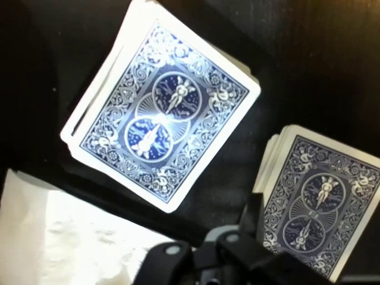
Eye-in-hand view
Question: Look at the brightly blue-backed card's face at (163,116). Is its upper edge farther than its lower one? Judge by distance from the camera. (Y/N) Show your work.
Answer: Normal (right, down, forward): (-0.28, 0.26, -0.93)
Result: N

